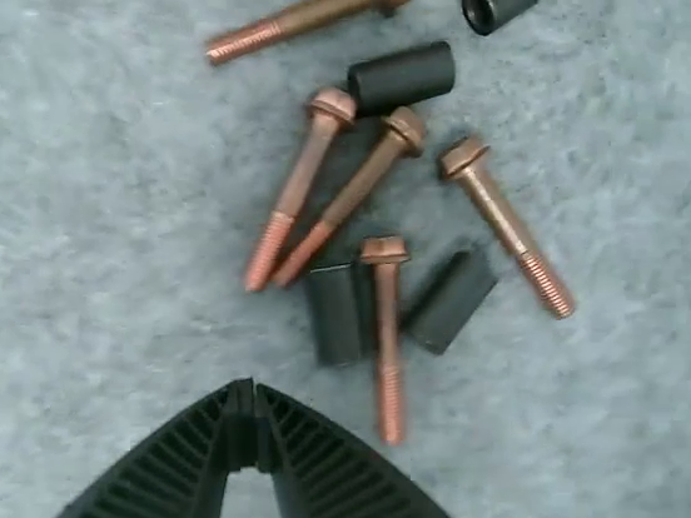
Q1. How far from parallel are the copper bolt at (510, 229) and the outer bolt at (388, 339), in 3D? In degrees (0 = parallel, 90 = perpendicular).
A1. 35°

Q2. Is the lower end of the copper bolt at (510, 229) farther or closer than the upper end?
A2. Farther

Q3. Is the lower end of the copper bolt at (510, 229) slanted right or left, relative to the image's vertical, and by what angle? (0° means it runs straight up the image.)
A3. Right by 35°

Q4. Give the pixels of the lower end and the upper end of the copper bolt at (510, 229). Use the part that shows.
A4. (570, 315) and (452, 146)

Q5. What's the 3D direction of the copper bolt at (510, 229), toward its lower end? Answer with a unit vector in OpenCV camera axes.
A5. [0.60, 0.79, 0.16]

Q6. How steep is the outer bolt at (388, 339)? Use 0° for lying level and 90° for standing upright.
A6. 7°

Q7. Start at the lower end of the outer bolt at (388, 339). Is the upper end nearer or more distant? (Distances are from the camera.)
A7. Nearer

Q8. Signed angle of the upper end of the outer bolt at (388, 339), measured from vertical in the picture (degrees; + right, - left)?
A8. -2

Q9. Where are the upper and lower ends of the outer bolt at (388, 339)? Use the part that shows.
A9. (385, 237) and (391, 443)

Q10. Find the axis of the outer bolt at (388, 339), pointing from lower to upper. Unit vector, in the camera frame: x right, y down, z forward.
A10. [-0.04, -1.00, -0.07]

